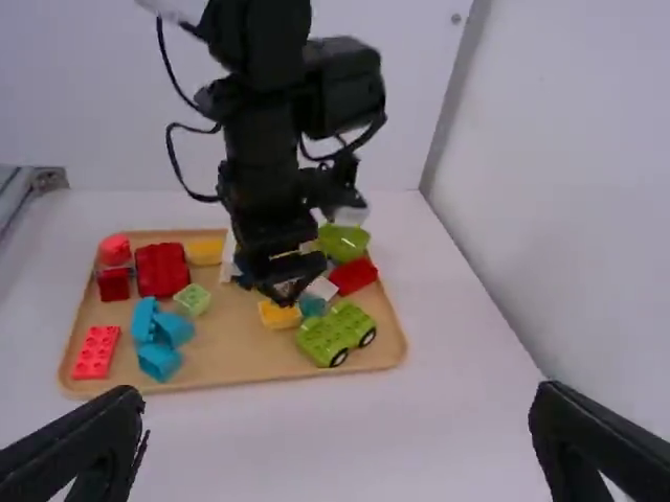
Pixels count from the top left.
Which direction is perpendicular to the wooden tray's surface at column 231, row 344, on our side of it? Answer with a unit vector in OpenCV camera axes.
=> [0.14, -0.77, -0.62]
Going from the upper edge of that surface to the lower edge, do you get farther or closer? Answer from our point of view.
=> closer
